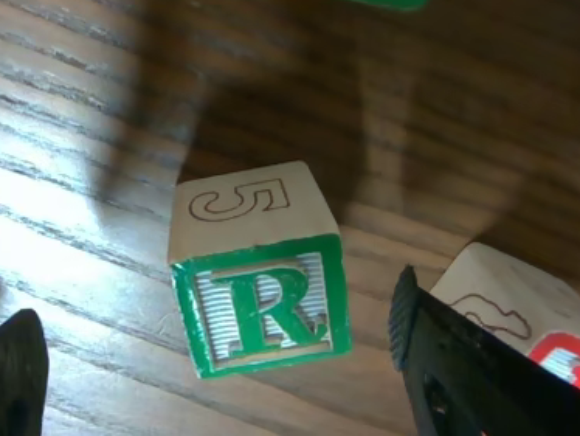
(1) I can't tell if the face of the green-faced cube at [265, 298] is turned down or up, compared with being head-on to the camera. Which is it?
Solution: Down
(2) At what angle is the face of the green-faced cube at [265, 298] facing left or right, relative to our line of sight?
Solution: Right by 9 deg
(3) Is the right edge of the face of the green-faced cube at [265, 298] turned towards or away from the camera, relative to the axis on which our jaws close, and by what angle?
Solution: Away from the camera by 2 deg
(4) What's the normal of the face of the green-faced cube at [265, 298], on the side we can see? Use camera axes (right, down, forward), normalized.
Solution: [0.17, 0.49, -0.86]
